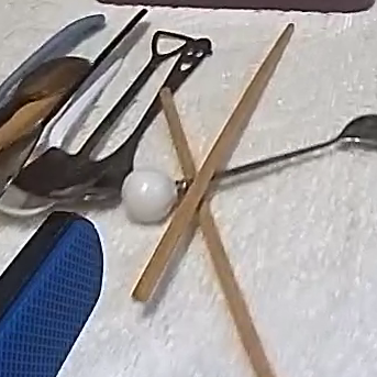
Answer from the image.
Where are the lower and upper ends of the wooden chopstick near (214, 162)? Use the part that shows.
(139, 302) and (292, 23)
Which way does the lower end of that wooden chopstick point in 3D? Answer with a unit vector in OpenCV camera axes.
(-0.37, 0.64, -0.67)
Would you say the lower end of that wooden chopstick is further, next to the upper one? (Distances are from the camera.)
No.
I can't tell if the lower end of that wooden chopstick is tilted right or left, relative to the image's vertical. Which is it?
Left.
